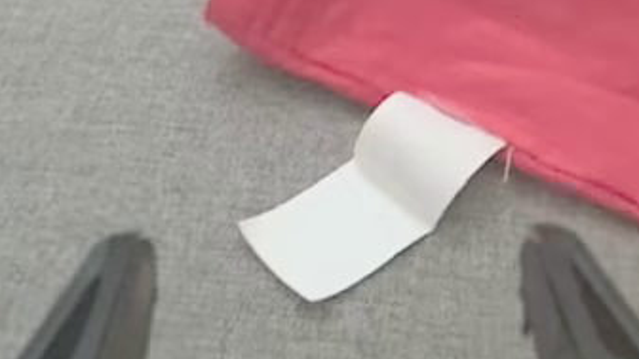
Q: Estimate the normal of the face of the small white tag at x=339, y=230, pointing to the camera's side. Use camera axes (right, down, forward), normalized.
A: [0.08, -0.67, -0.73]
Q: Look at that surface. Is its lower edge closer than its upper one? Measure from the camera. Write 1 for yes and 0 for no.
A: 1
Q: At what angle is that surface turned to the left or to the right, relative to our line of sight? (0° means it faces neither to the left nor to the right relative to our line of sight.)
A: Right by 7 degrees.
